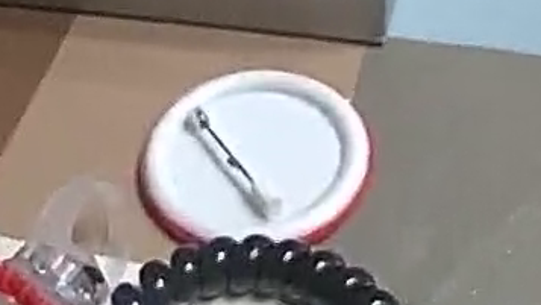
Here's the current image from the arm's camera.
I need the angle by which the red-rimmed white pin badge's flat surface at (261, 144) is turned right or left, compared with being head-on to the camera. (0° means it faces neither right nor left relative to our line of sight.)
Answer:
left by 6 degrees
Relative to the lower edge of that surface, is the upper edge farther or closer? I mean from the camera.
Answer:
farther
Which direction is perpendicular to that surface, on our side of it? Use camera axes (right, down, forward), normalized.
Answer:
x=-0.07, y=-0.63, z=-0.77
